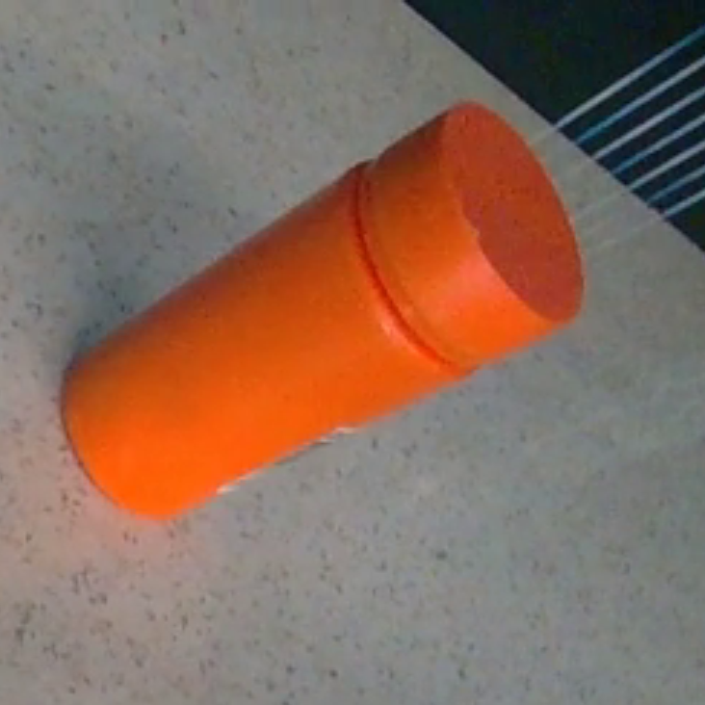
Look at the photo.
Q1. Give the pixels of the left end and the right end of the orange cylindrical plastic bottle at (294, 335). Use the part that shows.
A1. (82, 462) and (551, 183)

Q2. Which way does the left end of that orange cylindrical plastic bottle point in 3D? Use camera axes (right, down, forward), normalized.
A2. [-0.80, 0.43, 0.42]

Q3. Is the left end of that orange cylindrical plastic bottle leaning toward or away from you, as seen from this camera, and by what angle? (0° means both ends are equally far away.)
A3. 28° away.

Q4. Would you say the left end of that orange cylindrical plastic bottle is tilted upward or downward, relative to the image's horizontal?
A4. Down.

